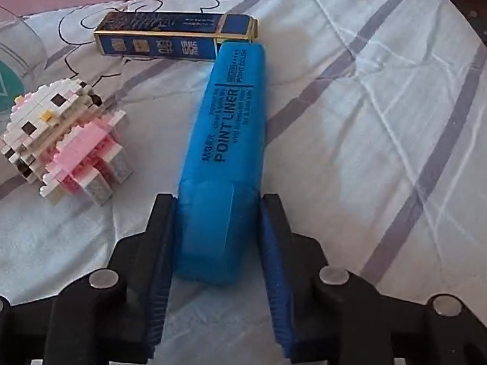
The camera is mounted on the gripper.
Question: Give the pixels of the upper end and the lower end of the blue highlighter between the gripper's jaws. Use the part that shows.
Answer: (238, 40) and (209, 283)

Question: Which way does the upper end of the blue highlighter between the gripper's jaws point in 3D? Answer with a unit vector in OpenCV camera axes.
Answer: [0.07, -0.84, 0.54]

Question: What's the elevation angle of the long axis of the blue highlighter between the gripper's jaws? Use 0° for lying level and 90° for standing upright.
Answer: 0°

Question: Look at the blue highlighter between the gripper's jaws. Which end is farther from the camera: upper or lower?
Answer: upper

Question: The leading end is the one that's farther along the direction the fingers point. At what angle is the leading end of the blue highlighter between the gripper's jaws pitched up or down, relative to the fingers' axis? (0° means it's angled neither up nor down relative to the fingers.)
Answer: up by 32°

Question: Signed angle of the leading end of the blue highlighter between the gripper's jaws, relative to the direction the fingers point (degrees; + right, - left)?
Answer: 8

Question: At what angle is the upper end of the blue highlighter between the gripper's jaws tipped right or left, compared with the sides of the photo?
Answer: right by 7°

